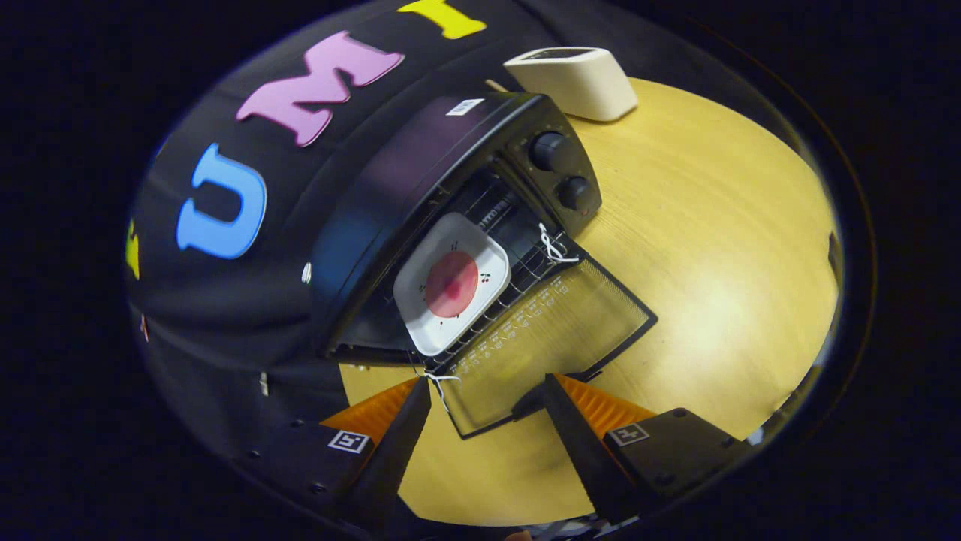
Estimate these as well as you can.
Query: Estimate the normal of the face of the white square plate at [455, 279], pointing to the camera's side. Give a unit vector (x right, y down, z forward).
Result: [-0.56, -0.23, -0.79]
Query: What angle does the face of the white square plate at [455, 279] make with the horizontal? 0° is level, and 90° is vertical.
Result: 3 degrees.
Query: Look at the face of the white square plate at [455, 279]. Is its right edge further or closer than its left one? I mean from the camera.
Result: Closer.
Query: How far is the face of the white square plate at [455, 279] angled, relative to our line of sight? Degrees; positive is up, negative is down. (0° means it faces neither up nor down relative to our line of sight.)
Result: 15
